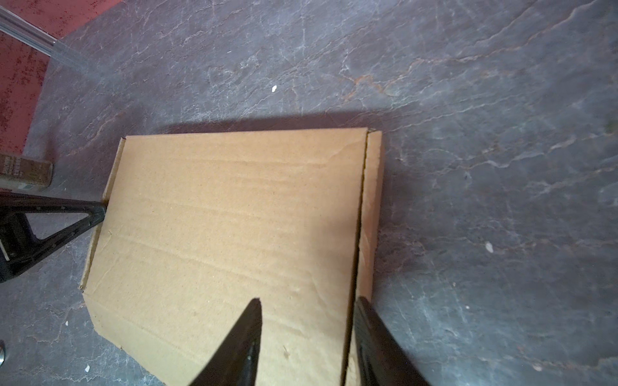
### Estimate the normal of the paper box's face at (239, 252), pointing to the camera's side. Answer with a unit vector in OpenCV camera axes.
x=-0.37, y=-0.18, z=-0.91

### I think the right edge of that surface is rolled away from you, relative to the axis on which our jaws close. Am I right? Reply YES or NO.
NO

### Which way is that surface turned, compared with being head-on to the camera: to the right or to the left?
Left

